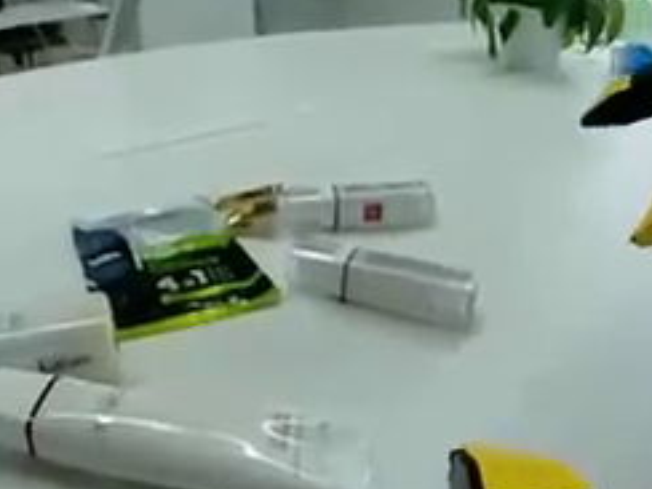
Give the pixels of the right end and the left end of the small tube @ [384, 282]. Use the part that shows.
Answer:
[477, 304] and [289, 260]
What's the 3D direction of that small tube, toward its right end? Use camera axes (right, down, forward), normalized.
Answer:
(0.94, 0.21, -0.28)
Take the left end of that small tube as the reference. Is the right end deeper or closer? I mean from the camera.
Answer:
closer
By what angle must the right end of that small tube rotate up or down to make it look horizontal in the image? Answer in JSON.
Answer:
{"turn": "up", "degrees": 13}
